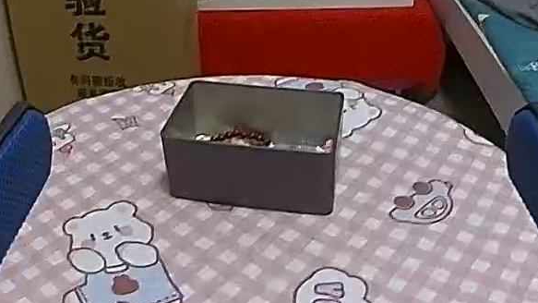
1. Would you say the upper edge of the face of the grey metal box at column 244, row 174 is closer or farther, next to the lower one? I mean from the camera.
closer
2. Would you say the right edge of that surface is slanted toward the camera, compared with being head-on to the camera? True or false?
true
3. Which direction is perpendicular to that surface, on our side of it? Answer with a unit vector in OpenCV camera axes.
[-0.18, 0.60, -0.78]
